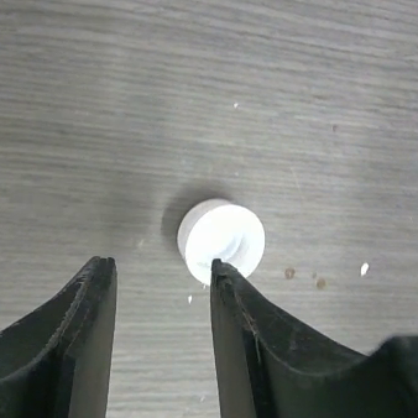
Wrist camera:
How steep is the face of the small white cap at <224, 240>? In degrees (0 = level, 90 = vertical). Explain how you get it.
Normal (right, down, forward): x=0.28, y=0.31, z=-0.91
Up: x=0.31, y=0.26, z=-0.91
Result: 3 degrees.
